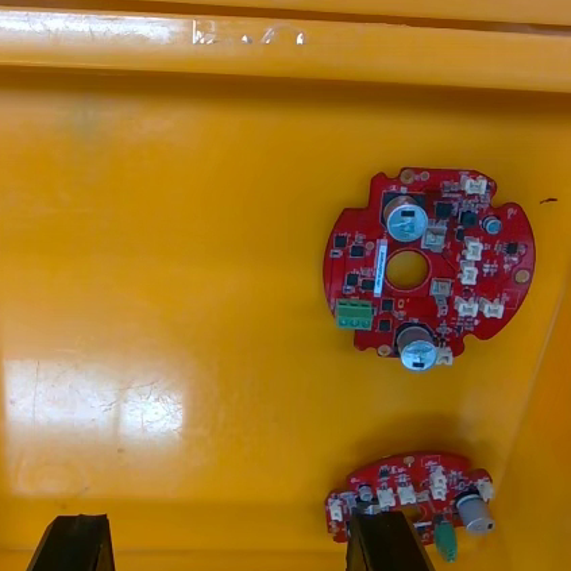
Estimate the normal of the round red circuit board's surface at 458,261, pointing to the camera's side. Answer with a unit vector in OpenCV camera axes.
(-0.07, 0.39, -0.92)
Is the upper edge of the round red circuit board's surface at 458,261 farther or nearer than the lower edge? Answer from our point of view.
nearer
